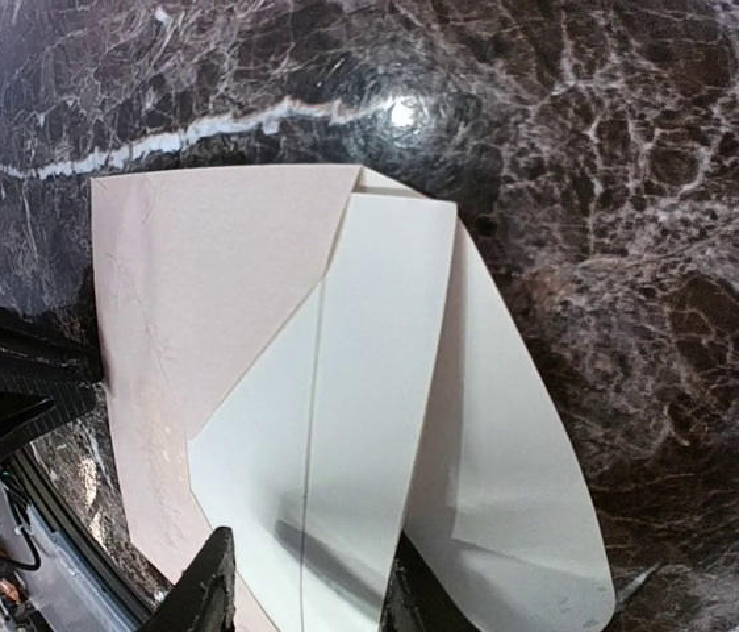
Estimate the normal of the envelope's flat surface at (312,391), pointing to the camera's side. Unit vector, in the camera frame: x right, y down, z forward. (-0.50, 0.16, -0.85)
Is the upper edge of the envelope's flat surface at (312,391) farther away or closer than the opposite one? Closer.
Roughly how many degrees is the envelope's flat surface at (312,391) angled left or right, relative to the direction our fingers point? 39° left.
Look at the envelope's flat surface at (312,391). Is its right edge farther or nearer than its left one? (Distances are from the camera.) Nearer.
